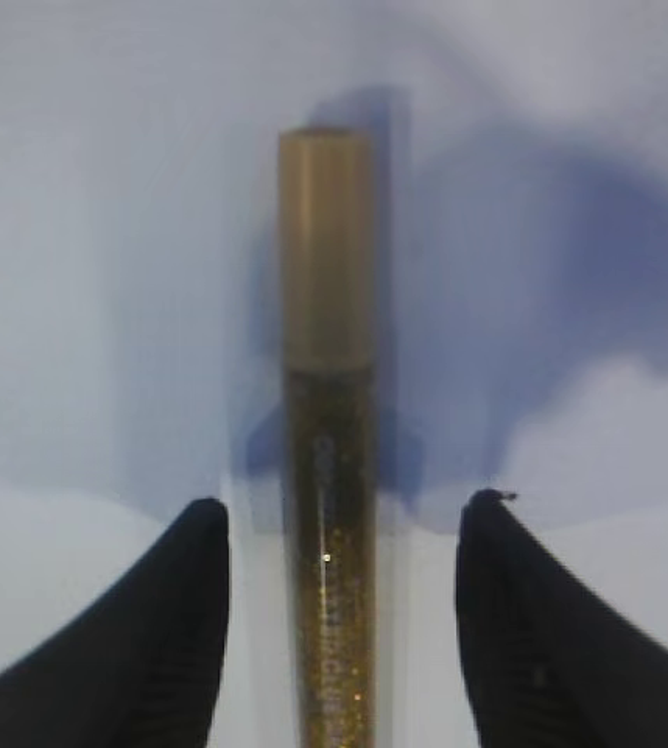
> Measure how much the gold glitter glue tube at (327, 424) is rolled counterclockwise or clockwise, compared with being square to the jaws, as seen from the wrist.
1° counterclockwise
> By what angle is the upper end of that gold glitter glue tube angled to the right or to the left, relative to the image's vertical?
1° to the left
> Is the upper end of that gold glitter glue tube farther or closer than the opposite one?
closer
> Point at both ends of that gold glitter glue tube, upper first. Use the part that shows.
(322, 129) and (332, 747)
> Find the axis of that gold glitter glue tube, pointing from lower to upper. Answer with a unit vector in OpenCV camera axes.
[-0.01, -0.93, -0.38]
